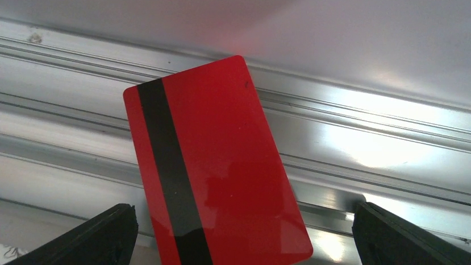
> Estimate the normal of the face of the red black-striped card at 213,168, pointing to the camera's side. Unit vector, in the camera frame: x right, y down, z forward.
(-0.01, -0.27, -0.96)
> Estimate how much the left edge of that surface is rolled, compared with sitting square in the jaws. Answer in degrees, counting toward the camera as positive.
3
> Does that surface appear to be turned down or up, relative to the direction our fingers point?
Up.
